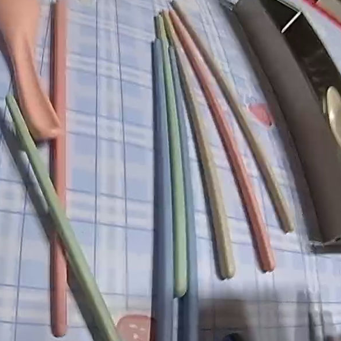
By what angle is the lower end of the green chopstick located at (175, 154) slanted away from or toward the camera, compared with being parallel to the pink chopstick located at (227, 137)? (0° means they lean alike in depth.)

Toward by 8°

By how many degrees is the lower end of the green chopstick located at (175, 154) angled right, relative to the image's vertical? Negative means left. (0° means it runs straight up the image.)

4

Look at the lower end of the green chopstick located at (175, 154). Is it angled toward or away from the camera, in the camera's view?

Toward

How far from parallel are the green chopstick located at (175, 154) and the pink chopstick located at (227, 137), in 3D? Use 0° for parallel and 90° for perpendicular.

14°

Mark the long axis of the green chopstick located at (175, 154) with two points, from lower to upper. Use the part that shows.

(179, 298) and (160, 13)

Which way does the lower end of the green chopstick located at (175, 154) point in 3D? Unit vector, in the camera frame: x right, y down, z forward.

x=0.03, y=0.85, z=-0.52

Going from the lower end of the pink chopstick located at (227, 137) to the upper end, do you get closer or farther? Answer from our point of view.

Farther

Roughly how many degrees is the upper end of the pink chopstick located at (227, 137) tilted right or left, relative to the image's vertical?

Left by 21°

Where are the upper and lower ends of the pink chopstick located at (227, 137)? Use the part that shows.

(170, 11) and (268, 271)

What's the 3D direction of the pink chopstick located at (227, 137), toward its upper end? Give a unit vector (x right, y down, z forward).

x=-0.24, y=-0.88, z=0.40

